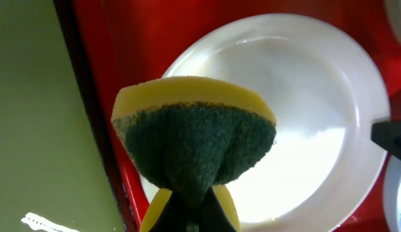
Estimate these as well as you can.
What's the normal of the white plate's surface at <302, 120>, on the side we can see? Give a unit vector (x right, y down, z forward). (0.08, 0.24, -0.97)
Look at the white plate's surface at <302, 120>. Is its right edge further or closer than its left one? further
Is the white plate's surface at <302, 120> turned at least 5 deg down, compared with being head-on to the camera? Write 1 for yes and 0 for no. 1
